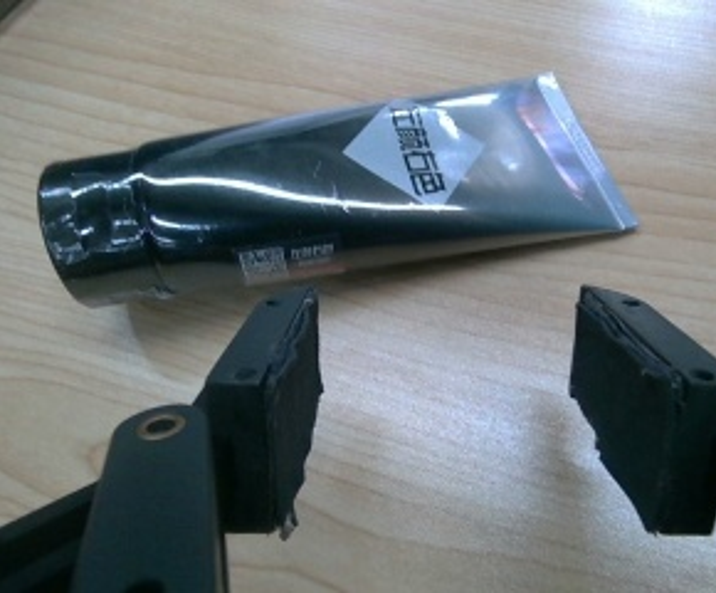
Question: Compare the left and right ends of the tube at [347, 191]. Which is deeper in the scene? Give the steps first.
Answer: Ends: right [629, 138]; left [48, 249]
Axis, left to right (right, down, forward): x=0.96, y=-0.23, z=0.15
Result: The right end.

